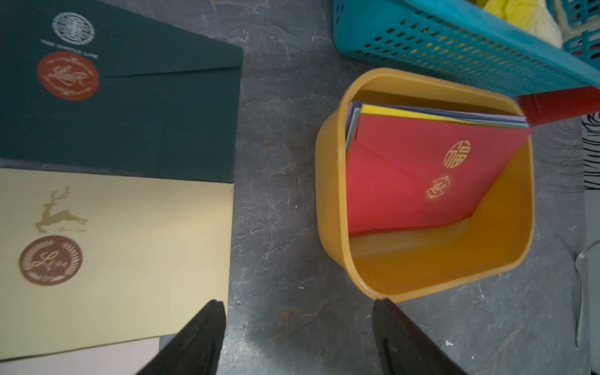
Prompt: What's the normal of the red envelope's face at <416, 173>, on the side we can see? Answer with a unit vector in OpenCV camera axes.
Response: [0.30, 0.50, -0.81]

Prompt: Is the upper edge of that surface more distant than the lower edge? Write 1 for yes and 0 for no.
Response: 0

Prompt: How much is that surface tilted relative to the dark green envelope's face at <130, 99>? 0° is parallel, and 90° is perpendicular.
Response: 31°.

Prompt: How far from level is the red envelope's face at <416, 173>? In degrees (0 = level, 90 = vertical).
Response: 31°.

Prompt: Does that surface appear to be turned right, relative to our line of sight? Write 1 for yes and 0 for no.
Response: 1

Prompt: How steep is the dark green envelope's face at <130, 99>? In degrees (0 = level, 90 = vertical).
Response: 0°.

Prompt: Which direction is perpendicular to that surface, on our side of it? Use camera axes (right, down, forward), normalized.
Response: [0.37, -0.02, -0.93]

